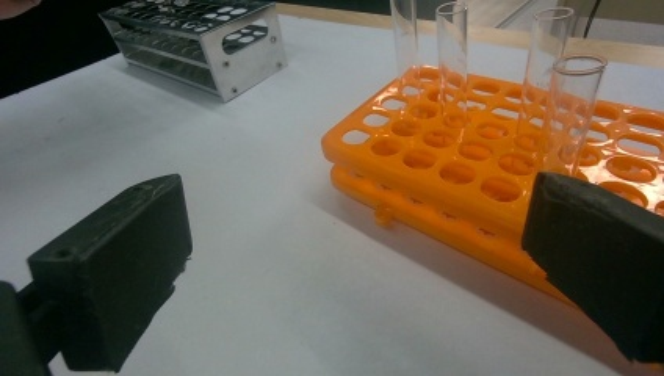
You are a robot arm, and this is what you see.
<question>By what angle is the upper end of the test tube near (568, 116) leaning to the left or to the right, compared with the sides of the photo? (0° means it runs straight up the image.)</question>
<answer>Right by 10°</answer>
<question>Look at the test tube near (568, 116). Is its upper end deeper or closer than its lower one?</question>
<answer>Closer</answer>
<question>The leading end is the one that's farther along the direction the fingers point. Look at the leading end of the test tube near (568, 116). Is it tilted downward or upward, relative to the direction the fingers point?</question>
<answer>Down</answer>
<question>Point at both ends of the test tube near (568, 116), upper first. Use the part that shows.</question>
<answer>(580, 54) and (558, 173)</answer>
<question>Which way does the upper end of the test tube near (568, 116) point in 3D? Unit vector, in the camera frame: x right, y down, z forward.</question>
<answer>x=-0.29, y=-0.72, z=-0.63</answer>
